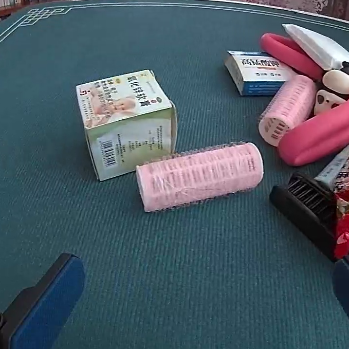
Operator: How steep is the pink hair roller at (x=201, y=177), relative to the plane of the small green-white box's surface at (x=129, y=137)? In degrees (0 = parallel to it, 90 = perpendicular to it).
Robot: 4°
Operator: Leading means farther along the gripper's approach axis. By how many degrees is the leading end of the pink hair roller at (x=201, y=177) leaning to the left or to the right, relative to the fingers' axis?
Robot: right by 68°
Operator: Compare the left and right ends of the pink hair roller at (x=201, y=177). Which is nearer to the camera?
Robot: left
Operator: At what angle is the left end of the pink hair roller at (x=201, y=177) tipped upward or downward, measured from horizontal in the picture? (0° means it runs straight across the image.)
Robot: down by 14°
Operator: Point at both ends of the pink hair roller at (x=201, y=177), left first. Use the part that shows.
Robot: (x=139, y=192) and (x=262, y=161)
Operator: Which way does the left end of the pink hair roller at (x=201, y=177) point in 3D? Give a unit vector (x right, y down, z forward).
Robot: (-0.95, 0.22, -0.23)
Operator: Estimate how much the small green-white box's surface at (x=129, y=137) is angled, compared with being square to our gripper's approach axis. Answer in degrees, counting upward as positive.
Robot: -34
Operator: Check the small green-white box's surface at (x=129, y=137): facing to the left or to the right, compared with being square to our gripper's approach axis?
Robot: right
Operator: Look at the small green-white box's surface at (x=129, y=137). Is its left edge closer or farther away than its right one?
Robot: closer
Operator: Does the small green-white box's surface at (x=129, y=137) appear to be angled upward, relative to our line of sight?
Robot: no
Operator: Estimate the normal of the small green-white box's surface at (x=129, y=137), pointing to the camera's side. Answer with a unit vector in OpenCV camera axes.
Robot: (0.38, 0.70, -0.61)
